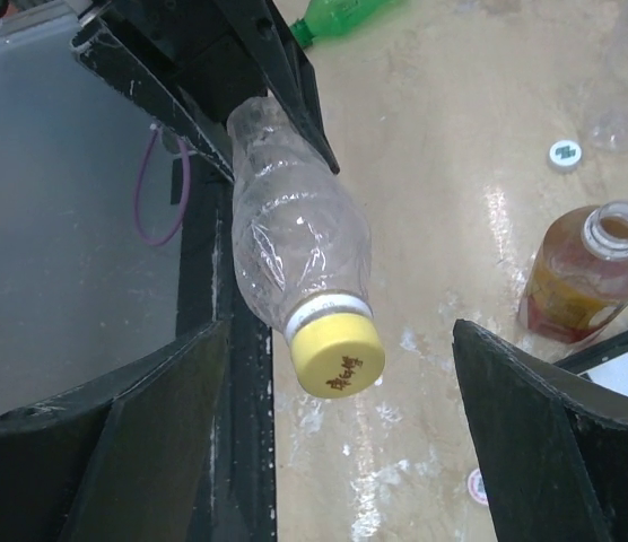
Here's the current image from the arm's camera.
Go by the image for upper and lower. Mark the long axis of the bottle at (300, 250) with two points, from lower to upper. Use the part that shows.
(348, 395) and (250, 98)
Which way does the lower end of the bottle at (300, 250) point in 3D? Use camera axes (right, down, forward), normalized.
(0.25, 0.72, -0.65)
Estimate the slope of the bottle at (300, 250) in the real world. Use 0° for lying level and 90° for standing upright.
16 deg.
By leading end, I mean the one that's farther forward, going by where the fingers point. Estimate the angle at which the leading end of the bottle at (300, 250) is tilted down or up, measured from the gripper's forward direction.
Down by 1 deg.
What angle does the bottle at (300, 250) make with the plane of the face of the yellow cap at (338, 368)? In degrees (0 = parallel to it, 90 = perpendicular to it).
76 deg.
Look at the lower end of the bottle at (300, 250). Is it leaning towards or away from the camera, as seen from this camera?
Towards the camera.
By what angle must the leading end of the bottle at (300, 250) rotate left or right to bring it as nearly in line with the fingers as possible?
Turn it right by 17 deg.
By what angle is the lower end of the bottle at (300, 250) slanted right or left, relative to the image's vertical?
Right by 18 deg.
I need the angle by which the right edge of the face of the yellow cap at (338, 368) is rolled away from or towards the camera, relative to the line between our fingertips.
Away from the camera by 13 deg.
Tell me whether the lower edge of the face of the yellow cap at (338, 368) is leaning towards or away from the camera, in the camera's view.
Away from the camera.
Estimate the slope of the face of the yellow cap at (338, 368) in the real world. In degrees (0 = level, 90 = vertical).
60 deg.
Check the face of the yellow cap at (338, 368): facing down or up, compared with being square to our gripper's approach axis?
Up.
